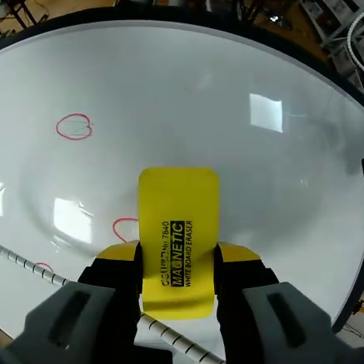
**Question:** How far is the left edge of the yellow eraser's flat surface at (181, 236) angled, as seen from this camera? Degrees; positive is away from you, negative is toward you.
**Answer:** -4

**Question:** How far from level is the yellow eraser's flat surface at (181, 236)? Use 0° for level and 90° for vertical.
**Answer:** 5 degrees.

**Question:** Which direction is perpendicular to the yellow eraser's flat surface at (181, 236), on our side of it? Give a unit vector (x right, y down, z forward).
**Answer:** x=0.08, y=-0.10, z=-0.99

